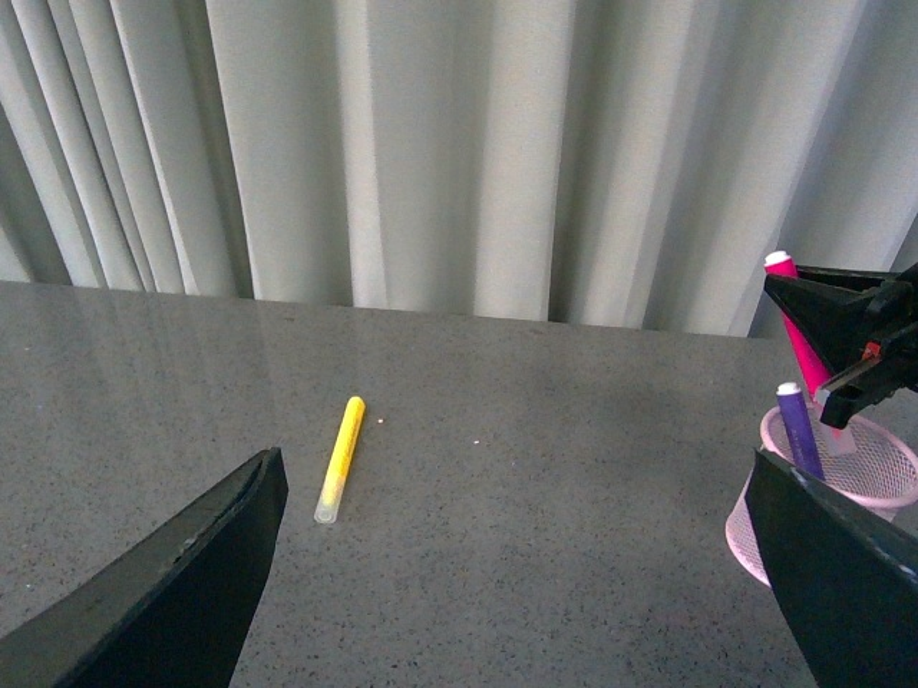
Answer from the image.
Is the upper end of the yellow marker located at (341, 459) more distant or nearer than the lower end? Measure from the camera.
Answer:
More distant.
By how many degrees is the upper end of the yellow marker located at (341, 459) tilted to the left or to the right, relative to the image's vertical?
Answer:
Right by 15 deg.
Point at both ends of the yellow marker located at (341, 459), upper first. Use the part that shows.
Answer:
(358, 397) and (323, 523)
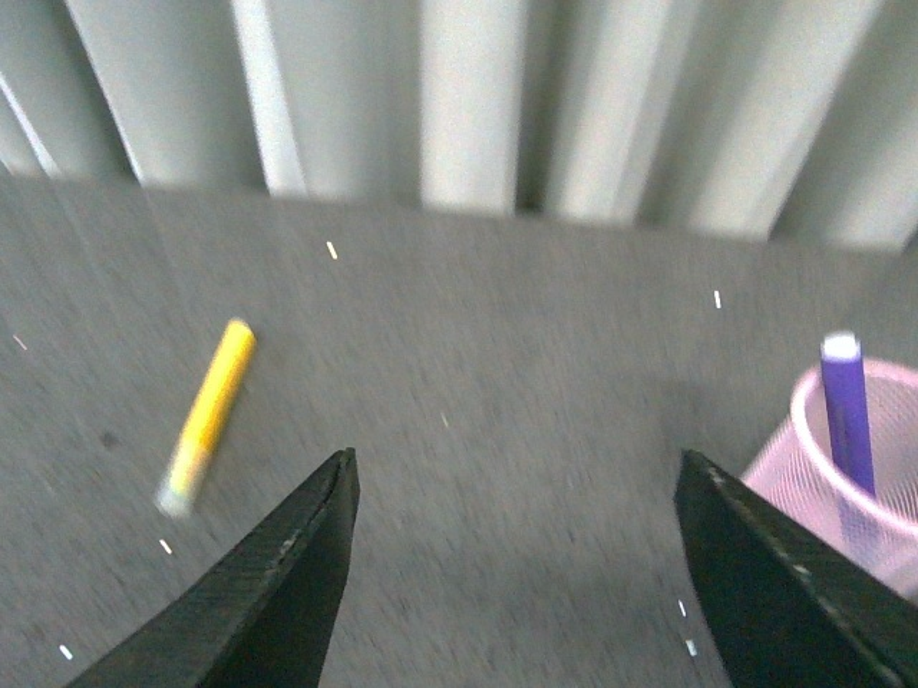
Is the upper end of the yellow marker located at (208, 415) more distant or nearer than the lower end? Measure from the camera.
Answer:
More distant.
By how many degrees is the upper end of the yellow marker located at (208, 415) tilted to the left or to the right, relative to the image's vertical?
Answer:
Right by 22 deg.
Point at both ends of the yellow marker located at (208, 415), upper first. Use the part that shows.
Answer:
(246, 322) and (167, 514)
